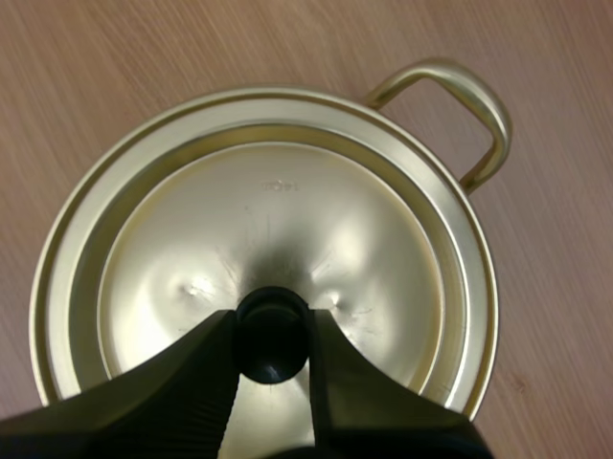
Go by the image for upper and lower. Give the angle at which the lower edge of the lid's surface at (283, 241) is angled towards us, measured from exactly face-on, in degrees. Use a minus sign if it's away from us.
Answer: -5
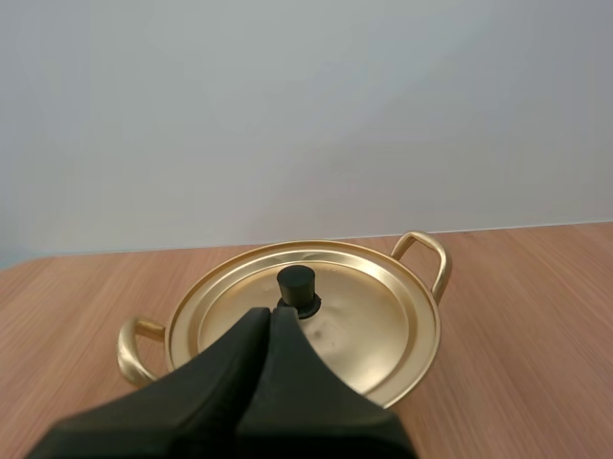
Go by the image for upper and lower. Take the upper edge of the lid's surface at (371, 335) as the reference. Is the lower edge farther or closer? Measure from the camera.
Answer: Closer
